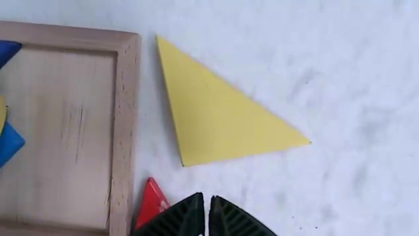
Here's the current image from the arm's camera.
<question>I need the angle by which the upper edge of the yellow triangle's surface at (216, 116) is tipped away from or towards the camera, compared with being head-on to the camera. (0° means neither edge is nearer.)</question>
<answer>1° away from the camera.</answer>
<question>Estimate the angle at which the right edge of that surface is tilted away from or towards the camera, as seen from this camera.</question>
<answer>0°.</answer>
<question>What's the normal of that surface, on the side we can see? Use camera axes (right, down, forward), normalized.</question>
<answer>[-0.03, -0.01, -1.00]</answer>
